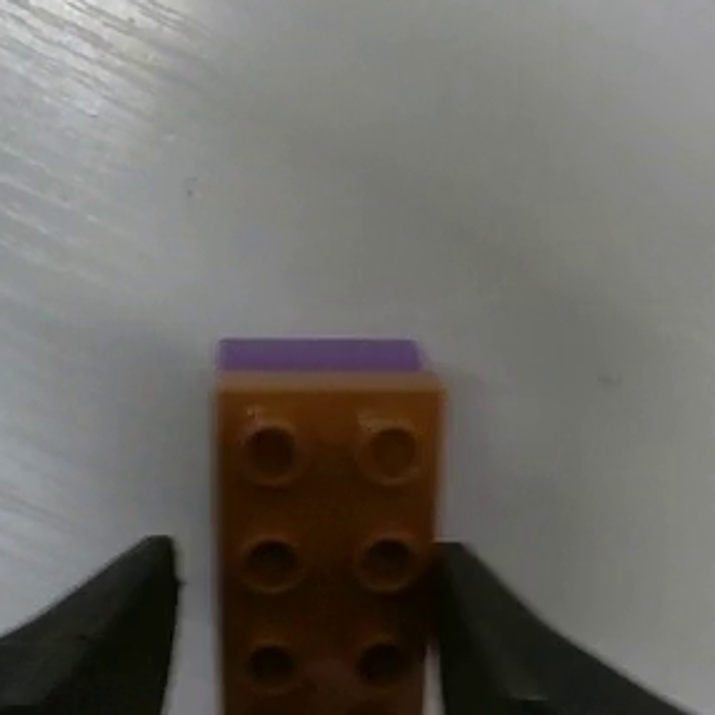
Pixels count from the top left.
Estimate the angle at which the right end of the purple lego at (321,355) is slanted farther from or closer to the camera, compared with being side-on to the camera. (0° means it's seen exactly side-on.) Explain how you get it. Ends: right (423,354); left (218,355)
Axis, left to right (right, down, forward): (0.98, 0.00, 0.22)
Result: farther from the camera by 11 degrees
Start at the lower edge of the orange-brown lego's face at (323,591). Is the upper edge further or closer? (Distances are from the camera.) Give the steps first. Normal (right, down, forward): (0.09, 0.23, -0.97)
Result: closer
